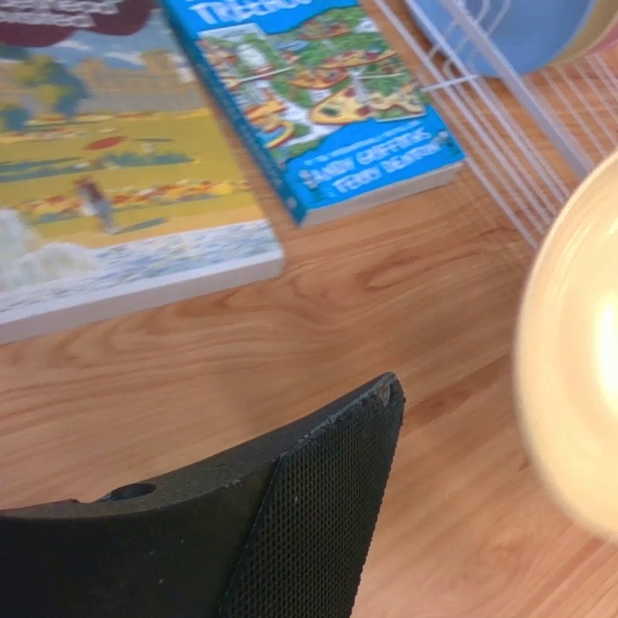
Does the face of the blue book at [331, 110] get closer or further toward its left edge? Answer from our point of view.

Closer.

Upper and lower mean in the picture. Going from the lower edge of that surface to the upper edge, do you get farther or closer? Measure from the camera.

Farther.

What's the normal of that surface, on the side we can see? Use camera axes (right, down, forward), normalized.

(0.18, -0.39, -0.90)

